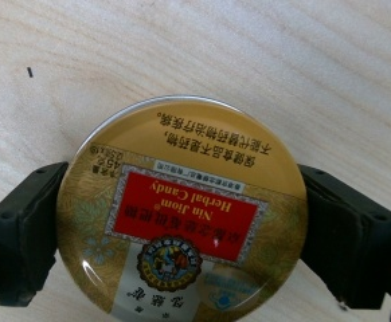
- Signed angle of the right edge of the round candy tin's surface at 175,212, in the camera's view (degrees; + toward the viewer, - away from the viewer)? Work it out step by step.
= Normal (right, down, forward): (0.16, 0.23, -0.96)
Result: -6
